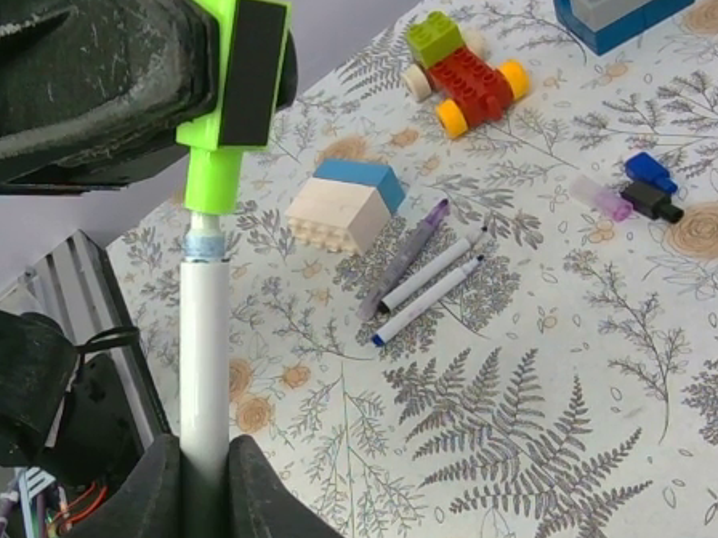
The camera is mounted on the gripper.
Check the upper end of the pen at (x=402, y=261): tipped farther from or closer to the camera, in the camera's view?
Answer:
farther from the camera
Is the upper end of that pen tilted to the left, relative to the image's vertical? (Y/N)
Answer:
N
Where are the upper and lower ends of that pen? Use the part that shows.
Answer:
(x=447, y=201) and (x=360, y=318)
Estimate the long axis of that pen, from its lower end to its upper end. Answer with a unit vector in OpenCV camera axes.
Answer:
(0.55, -0.74, 0.40)
